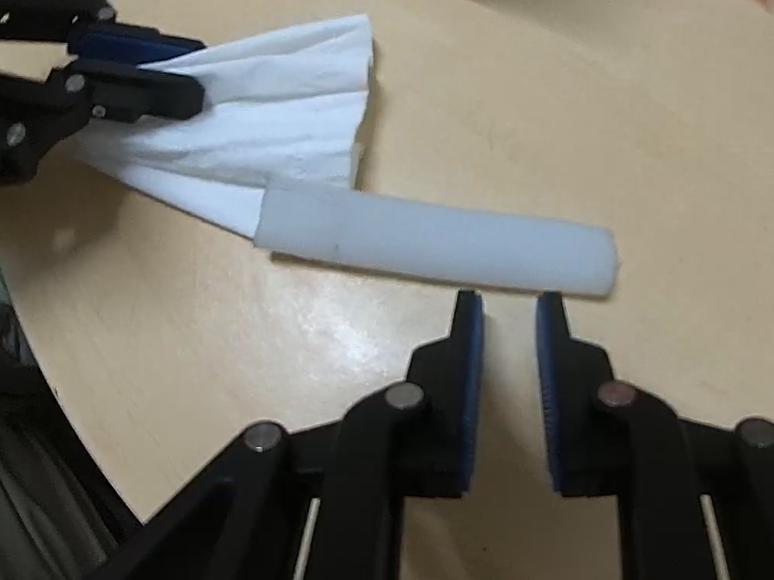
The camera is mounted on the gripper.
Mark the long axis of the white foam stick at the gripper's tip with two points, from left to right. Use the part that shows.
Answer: (258, 213) and (617, 265)
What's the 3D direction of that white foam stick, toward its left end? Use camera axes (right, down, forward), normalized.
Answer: (-0.98, -0.14, 0.10)
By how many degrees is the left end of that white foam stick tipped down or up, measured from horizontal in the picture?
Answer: 8 degrees up.
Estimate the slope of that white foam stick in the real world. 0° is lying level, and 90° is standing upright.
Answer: 2 degrees.
